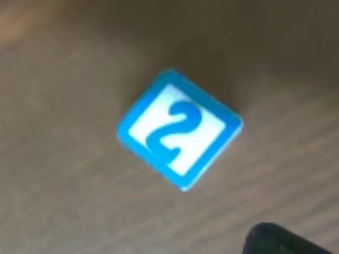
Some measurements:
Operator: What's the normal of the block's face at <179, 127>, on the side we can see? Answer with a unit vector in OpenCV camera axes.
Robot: x=-0.09, y=-0.06, z=-0.99
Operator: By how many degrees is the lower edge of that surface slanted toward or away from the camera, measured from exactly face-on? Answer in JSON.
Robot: {"direction": "toward", "degrees": 3}
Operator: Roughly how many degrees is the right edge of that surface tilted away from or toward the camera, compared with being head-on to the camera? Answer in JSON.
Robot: {"direction": "toward", "degrees": 4}
